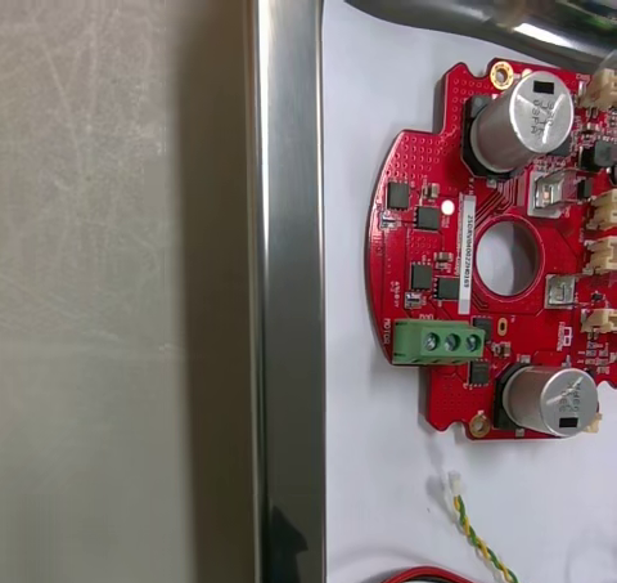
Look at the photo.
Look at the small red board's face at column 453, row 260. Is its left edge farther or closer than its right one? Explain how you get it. Normal (right, down, forward): [0.30, -0.10, -0.95]
Result: Closer
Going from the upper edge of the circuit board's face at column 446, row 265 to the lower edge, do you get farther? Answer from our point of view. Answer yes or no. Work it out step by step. Normal (right, down, forward): [0.30, -0.09, -0.95]
Result: No
